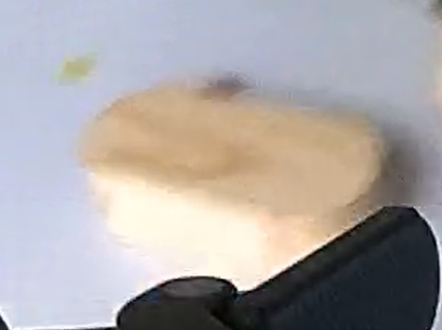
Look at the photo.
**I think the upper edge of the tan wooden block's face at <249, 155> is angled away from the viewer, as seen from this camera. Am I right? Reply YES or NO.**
YES

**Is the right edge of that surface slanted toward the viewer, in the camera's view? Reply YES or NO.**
YES

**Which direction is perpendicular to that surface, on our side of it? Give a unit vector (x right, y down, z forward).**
[-0.20, -0.77, -0.60]

